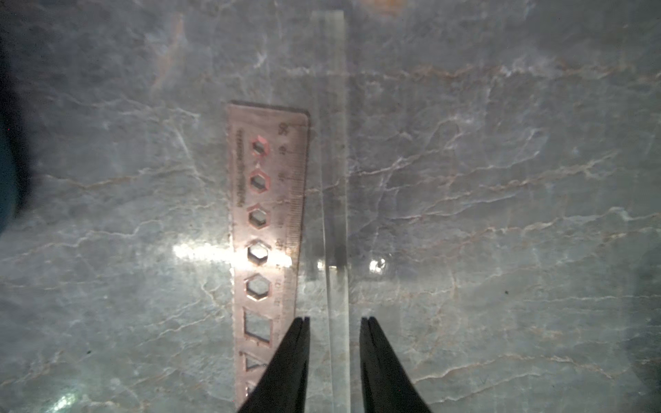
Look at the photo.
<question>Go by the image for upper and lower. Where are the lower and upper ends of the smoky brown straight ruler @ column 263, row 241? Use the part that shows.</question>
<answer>column 253, row 404 and column 271, row 107</answer>
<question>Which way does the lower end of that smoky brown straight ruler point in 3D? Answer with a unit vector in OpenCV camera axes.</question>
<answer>[-0.15, 0.93, 0.33]</answer>
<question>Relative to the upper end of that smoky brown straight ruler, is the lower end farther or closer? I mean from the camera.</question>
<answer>Farther</answer>
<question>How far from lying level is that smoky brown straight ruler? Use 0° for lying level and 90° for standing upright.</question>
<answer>0°</answer>
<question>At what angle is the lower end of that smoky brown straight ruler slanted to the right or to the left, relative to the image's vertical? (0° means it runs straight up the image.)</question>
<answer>To the left by 3°</answer>
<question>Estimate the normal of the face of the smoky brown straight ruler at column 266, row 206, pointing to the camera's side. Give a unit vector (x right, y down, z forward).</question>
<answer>[0.01, 0.35, -0.94]</answer>
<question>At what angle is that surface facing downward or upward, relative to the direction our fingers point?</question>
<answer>Upward by 8°</answer>
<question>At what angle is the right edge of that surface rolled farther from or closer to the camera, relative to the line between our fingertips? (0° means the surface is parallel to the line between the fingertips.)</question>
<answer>Farther from the camera by 2°</answer>
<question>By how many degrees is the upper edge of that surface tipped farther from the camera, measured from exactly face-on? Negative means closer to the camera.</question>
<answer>-21</answer>
